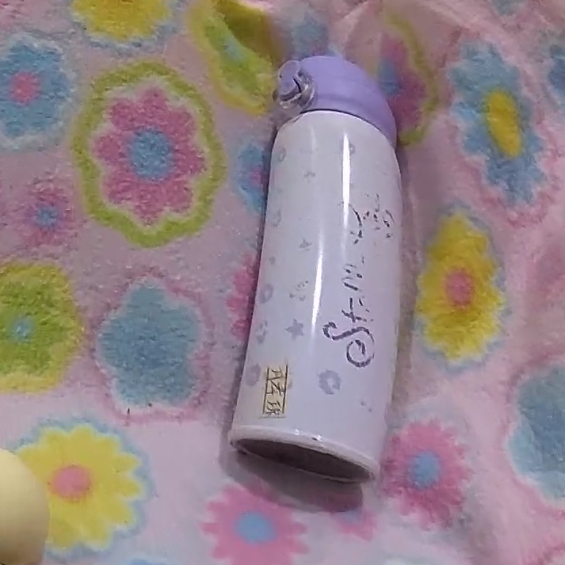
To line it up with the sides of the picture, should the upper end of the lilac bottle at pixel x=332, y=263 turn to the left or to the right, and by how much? turn it to the left by 5°
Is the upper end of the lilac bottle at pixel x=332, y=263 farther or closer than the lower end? farther
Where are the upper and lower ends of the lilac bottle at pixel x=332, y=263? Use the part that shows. x=335, y=56 and x=298, y=470
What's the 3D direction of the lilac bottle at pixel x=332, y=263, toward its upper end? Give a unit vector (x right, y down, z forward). (0.16, -0.88, 0.46)
